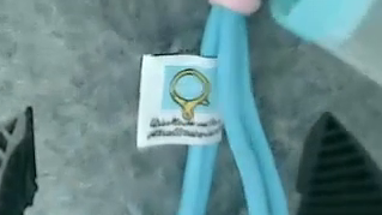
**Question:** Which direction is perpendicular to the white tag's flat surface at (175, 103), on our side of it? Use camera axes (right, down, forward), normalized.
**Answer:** (0.10, 0.39, -0.92)

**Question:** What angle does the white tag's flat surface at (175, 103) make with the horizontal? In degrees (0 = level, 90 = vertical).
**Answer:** 6 degrees

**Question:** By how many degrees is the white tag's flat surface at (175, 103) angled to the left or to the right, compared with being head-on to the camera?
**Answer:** To the right by 5 degrees

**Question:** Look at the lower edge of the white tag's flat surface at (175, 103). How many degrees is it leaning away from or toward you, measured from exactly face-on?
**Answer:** Away from me by 23 degrees

